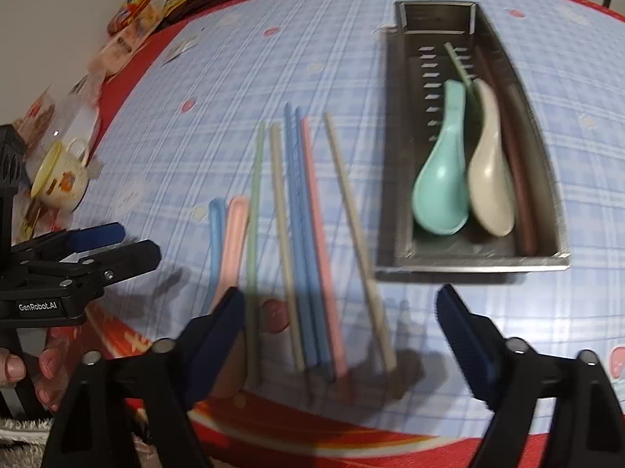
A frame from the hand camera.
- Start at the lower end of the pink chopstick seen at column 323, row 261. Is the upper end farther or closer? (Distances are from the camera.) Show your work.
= Ends: upper column 303, row 117; lower column 346, row 403
Axis, lower to upper (right, down, forward): (-0.12, -0.91, 0.40)
Result: Farther.
